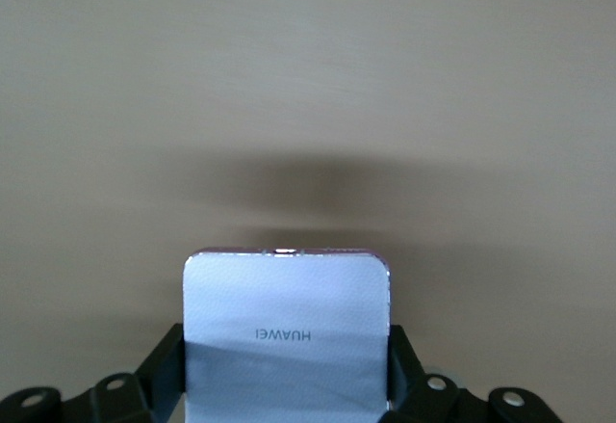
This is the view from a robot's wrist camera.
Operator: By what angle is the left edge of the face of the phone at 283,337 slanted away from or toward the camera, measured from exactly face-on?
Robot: 5° away
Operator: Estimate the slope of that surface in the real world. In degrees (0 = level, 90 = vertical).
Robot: 10°
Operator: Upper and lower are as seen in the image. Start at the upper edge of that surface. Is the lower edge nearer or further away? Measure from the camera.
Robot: further away
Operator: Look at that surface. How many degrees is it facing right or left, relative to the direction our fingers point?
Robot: 0°
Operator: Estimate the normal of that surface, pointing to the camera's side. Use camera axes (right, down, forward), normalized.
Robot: x=-0.01, y=0.07, z=-1.00
